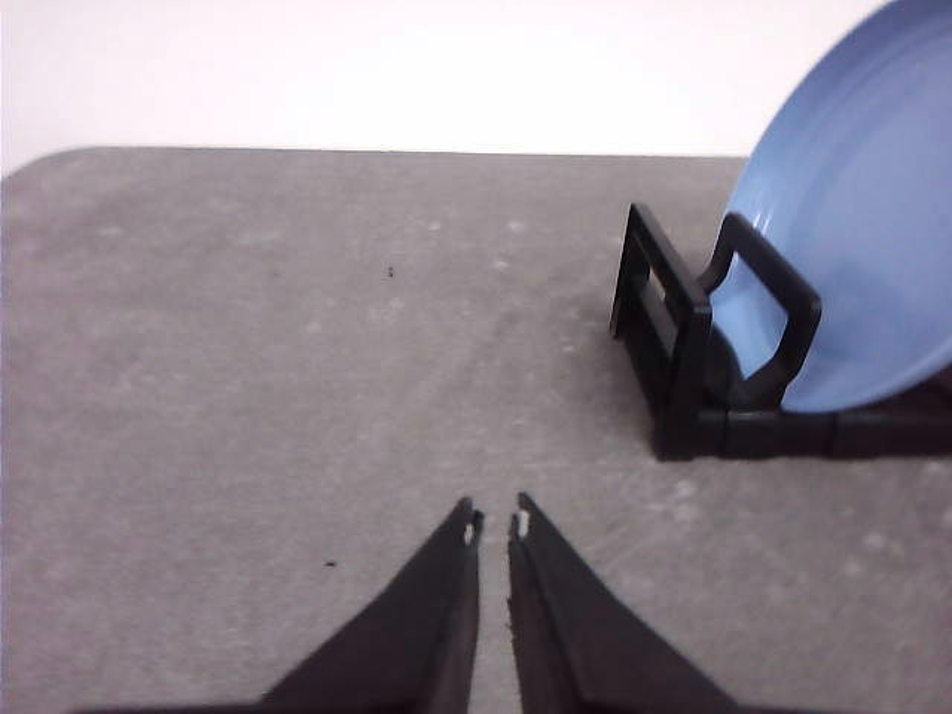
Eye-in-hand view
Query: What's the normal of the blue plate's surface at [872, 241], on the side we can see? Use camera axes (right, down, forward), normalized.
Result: [-0.91, -0.33, -0.25]
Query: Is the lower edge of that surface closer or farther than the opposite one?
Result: closer
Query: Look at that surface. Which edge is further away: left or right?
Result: the left edge
